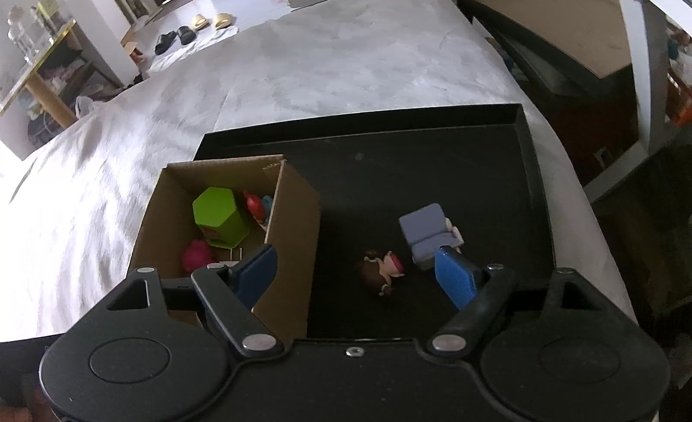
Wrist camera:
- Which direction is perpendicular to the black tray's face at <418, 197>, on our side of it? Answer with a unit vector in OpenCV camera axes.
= [-0.25, -0.43, -0.87]
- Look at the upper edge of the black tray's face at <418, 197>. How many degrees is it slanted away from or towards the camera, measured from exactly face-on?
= 28° away
